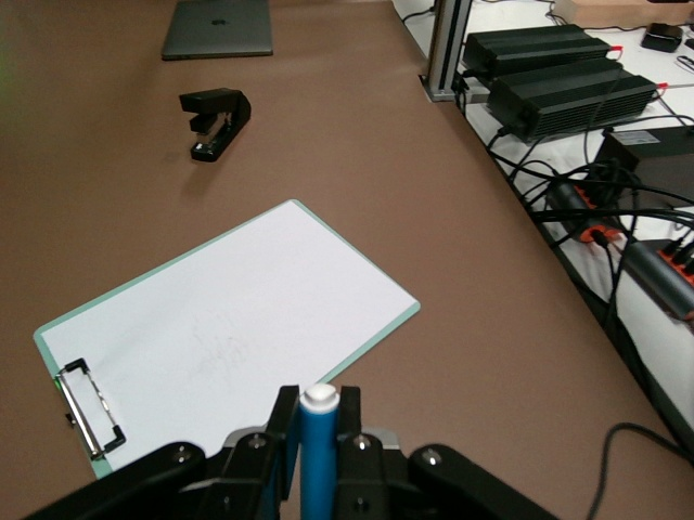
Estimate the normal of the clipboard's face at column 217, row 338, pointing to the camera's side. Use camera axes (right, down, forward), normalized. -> x=0.03, y=-0.68, z=-0.74
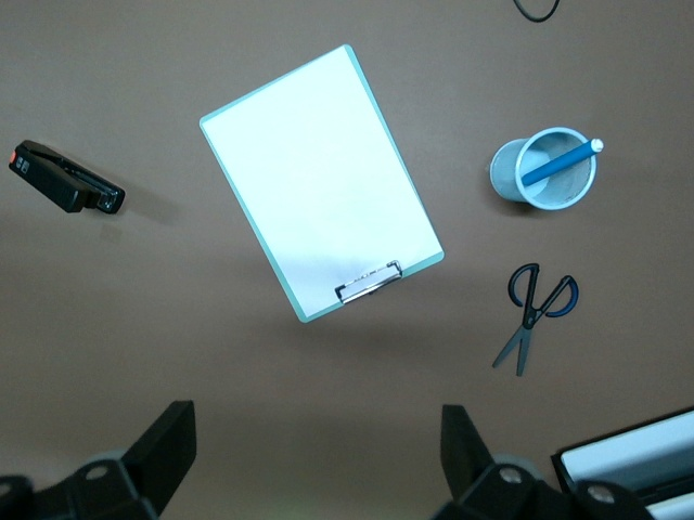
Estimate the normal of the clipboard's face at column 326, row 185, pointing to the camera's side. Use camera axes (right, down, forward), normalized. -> x=-0.03, y=0.15, z=-0.99
